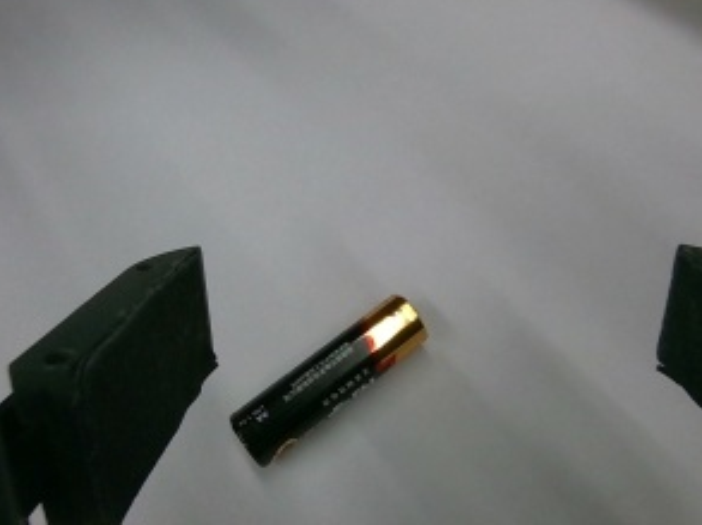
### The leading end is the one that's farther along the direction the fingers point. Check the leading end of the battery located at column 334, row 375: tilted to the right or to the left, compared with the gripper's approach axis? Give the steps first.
Ends: right column 416, row 311; left column 243, row 444
Axis, left to right (right, down, forward): (0.80, -0.56, 0.21)
Fingers: (0.06, -0.35, 0.93)
Result: right

